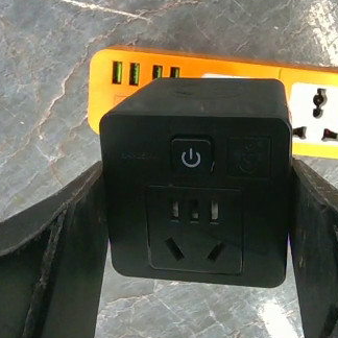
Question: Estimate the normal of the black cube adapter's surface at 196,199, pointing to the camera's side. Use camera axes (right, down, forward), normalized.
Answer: (-0.21, 0.32, -0.93)

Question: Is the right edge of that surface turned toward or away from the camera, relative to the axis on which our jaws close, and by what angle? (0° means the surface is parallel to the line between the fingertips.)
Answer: Toward the camera by 7°.

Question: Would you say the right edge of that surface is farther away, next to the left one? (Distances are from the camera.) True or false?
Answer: False.

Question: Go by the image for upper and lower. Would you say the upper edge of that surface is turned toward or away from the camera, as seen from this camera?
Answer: Toward the camera.

